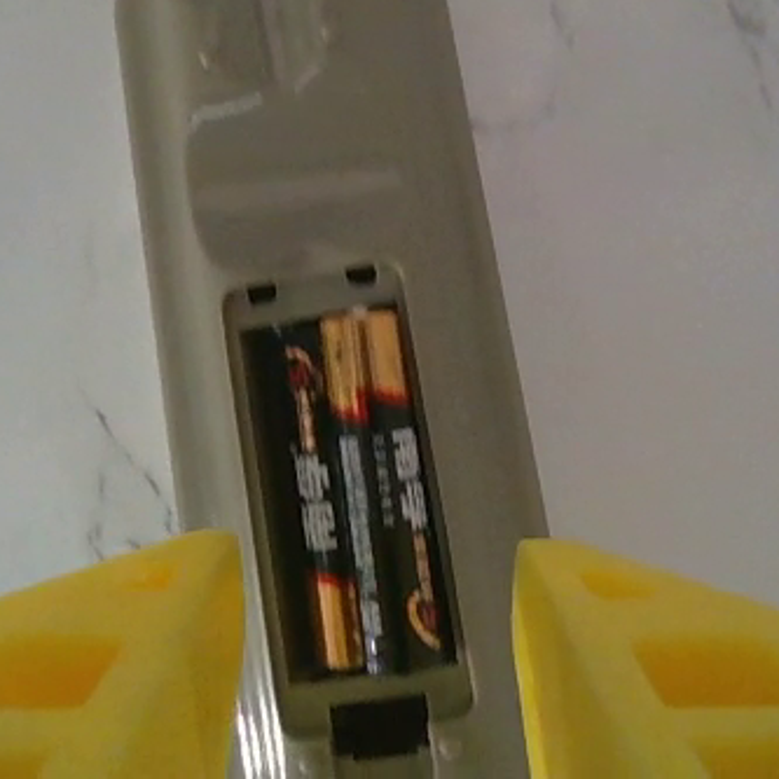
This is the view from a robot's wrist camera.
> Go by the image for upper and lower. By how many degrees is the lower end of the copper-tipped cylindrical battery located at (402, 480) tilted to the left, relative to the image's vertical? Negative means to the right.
-9
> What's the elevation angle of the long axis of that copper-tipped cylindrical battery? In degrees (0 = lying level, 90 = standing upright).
4°
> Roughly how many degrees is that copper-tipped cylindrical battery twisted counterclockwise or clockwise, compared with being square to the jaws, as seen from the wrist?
CCW by 10°
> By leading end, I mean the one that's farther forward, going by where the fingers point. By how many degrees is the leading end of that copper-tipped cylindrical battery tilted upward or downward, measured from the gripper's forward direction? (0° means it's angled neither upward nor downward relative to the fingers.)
Up by 59°
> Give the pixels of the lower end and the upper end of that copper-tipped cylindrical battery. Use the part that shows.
(431, 668) and (377, 309)
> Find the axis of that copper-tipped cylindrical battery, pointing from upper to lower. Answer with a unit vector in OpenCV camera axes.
x=0.15, y=0.99, z=0.06
